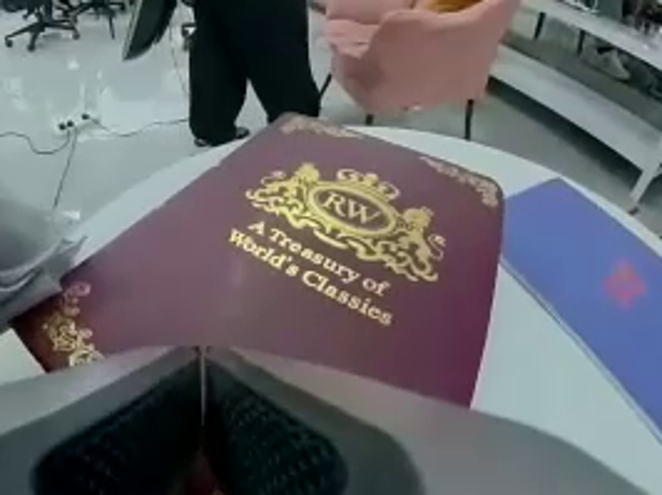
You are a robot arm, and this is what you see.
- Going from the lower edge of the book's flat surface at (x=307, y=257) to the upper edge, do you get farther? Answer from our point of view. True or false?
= True
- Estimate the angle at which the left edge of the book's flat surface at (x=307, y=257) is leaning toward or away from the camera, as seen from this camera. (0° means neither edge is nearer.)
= Toward the camera by 11°
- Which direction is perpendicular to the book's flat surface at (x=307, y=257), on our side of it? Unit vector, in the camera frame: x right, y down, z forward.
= [0.18, -0.68, -0.71]
